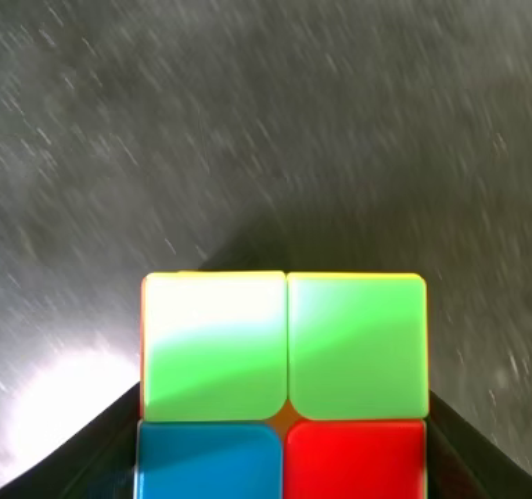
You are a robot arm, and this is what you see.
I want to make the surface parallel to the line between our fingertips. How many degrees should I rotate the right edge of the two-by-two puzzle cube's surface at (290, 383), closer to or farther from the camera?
Turn it 3 degrees closer to the camera
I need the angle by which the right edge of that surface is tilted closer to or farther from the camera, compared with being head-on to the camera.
3 degrees farther from the camera
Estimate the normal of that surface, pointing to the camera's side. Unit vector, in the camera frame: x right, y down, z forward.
[0.00, -0.12, -0.99]
